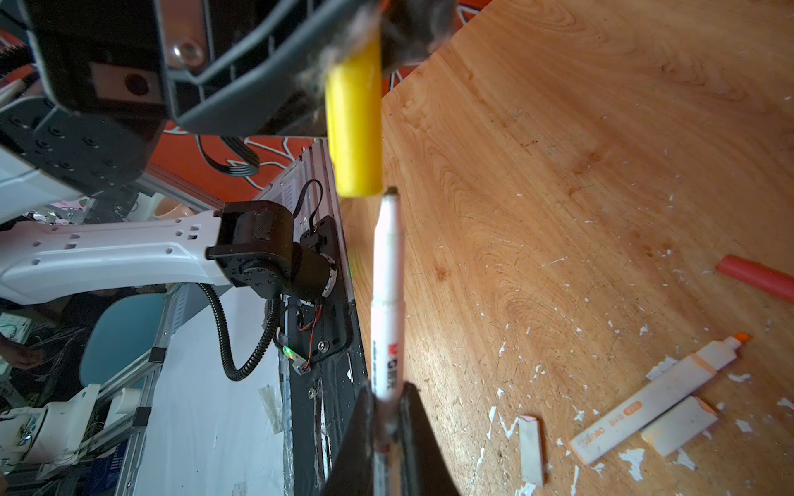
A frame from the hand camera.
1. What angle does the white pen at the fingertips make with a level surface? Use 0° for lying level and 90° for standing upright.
30 degrees
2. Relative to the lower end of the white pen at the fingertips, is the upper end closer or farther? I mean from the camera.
Closer
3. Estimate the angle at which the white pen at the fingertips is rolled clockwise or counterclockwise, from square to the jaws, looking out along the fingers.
2 degrees clockwise
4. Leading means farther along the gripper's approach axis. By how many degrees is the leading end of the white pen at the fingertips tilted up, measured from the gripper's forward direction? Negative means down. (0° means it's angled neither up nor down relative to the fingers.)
73
